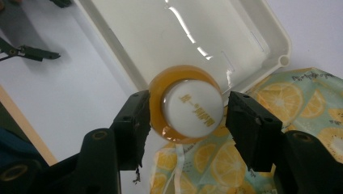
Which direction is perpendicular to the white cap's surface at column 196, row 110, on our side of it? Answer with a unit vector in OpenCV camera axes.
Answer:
x=0.12, y=0.06, z=-0.99
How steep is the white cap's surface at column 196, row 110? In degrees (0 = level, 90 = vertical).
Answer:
4°
